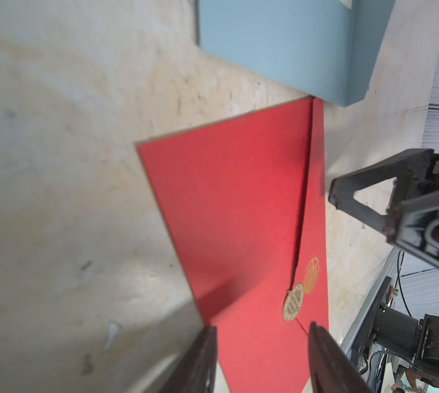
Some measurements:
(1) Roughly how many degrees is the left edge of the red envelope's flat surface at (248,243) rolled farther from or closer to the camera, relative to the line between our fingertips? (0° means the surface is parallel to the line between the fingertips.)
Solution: 48 degrees closer.
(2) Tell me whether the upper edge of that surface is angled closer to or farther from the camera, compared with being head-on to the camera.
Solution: Closer.
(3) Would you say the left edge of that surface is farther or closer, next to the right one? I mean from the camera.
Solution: Closer.
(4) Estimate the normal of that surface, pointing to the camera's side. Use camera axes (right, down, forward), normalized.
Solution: x=0.62, y=0.18, z=-0.76
